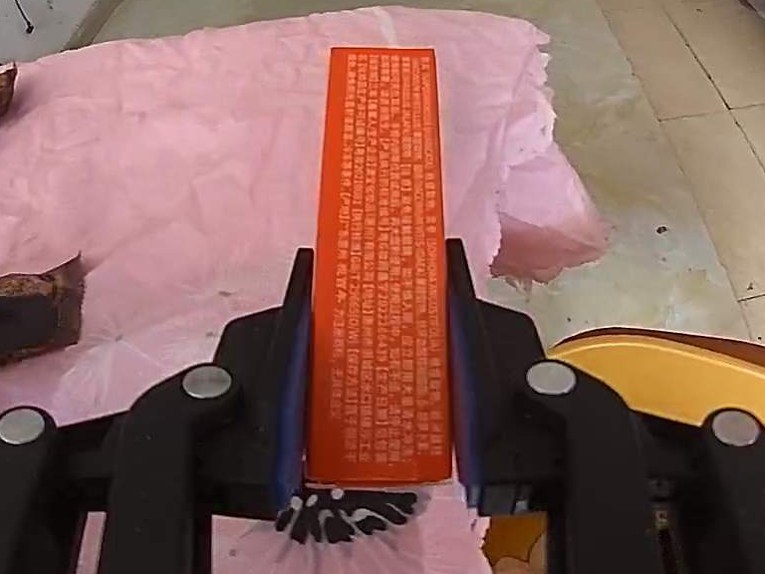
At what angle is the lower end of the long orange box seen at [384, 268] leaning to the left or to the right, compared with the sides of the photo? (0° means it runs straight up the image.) 1 degree right
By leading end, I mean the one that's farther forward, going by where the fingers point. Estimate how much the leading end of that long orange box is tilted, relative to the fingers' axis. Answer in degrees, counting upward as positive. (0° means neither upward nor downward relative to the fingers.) 39
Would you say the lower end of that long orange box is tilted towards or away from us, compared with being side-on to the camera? towards
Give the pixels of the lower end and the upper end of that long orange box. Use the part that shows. [386, 488] and [381, 46]
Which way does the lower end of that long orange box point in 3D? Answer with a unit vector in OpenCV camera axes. x=0.01, y=0.94, z=-0.34
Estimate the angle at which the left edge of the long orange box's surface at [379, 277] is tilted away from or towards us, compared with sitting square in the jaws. 0 degrees
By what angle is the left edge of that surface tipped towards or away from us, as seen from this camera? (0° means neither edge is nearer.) 1 degree towards
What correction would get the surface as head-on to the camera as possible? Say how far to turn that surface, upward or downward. turn it 21 degrees down
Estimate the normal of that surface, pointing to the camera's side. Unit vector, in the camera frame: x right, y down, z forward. x=0.02, y=-0.34, z=-0.94
